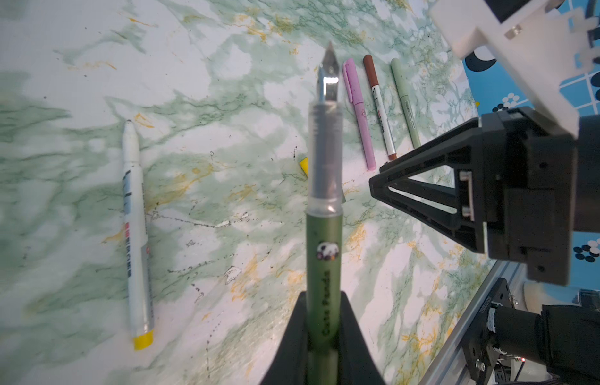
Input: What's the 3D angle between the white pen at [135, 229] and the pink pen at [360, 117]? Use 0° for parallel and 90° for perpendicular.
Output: 6°
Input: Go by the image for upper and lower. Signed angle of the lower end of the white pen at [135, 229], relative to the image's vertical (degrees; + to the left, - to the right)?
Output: -3
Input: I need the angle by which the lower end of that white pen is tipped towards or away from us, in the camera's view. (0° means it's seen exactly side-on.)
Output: 4° towards
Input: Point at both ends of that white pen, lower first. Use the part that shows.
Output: [142, 349] and [129, 120]
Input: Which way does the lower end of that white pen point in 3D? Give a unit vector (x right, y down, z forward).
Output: x=0.17, y=0.98, z=-0.10
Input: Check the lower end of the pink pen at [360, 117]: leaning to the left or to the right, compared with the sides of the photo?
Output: right
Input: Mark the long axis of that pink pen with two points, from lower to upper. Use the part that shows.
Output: [373, 170] and [346, 59]
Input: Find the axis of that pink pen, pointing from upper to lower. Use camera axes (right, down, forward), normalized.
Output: x=0.24, y=0.97, z=-0.03
